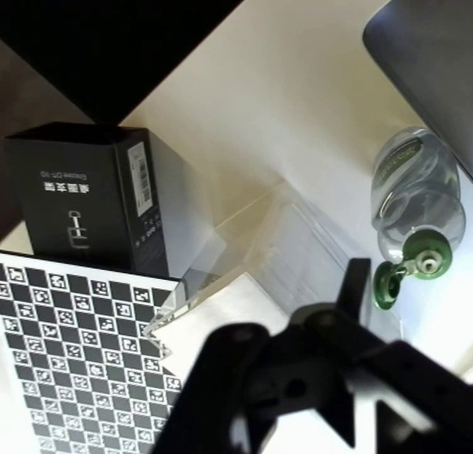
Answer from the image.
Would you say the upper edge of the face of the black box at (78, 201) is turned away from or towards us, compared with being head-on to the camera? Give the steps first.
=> Normal (right, down, forward): [-0.26, 0.41, -0.88]
Result: Towards
